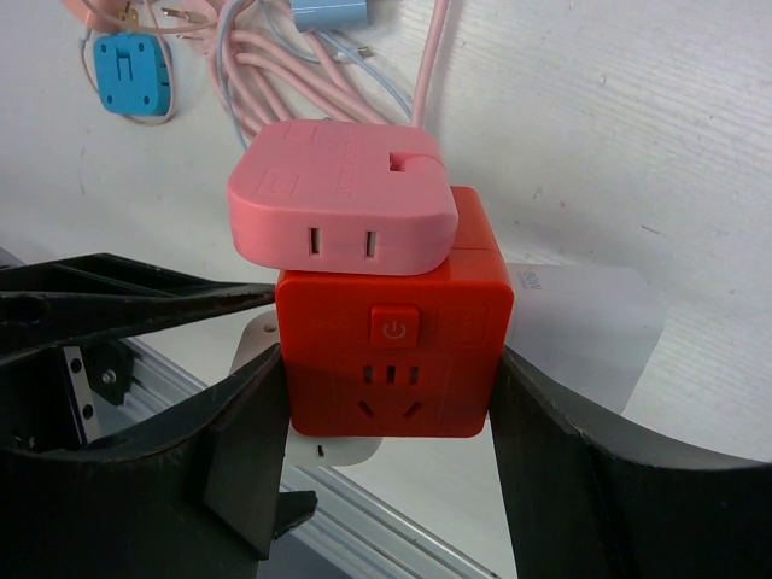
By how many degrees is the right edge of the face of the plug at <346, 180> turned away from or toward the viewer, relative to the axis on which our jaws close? Away by 5°
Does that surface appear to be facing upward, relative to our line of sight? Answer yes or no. Yes
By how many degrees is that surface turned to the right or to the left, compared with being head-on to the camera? Right by 4°
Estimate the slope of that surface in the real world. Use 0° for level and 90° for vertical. 70°
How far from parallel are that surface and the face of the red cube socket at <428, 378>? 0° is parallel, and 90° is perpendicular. 84°
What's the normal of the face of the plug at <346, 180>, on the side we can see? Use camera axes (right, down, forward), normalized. x=0.07, y=-0.77, z=-0.64
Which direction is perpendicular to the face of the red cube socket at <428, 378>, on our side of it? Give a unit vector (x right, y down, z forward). x=0.01, y=0.55, z=-0.83
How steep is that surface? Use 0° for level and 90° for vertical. 30°
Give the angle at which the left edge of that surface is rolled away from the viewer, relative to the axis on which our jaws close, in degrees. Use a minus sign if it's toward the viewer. -1
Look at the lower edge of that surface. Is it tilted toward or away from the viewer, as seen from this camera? Away
